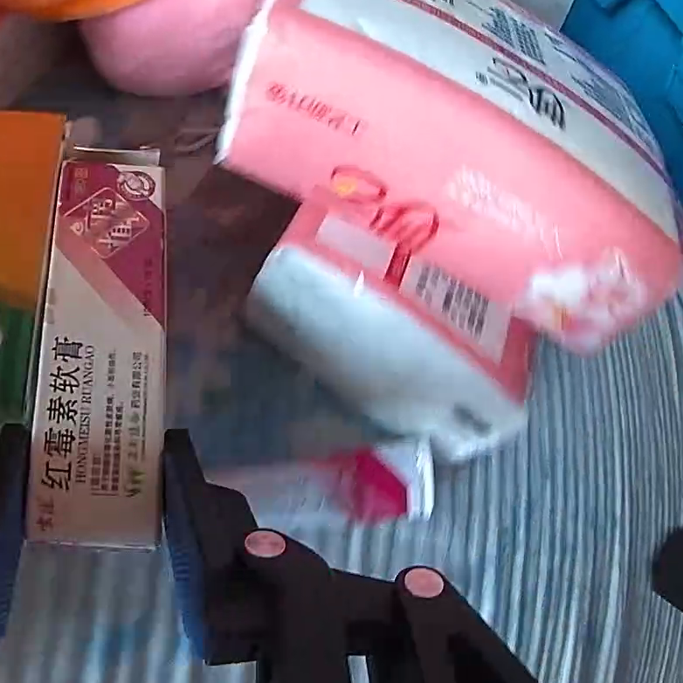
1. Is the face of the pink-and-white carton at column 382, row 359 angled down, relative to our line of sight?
Yep
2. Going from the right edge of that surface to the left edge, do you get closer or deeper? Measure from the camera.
Deeper
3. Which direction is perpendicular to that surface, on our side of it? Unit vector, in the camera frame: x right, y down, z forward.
[-0.39, 0.74, -0.55]
